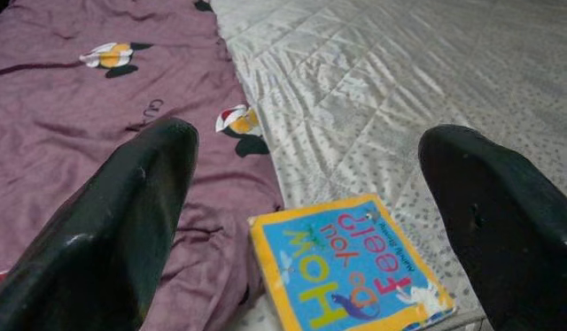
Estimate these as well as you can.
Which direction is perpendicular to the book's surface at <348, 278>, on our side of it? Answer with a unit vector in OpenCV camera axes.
[0.18, -0.71, -0.68]
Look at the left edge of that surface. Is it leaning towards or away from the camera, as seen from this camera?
Towards
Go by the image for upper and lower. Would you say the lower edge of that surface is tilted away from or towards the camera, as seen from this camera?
Towards
